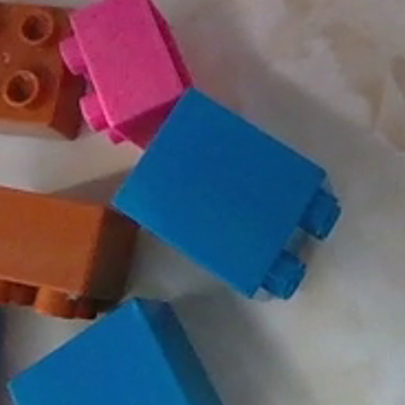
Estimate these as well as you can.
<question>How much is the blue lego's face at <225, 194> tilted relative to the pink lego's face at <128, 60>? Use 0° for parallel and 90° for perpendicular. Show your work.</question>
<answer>Normal (right, down, forward): [-0.19, -0.14, -0.97]
Other normal: [-0.18, -0.13, -0.98]
Result: 1°</answer>
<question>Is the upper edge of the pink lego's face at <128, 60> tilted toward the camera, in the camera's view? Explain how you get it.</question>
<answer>Normal (right, down, forward): [-0.18, -0.13, -0.98]
Result: Nope</answer>
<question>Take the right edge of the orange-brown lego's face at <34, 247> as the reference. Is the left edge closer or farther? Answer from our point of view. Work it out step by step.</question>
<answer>Normal (right, down, forward): [-0.18, -0.13, -0.97]
Result: Farther</answer>
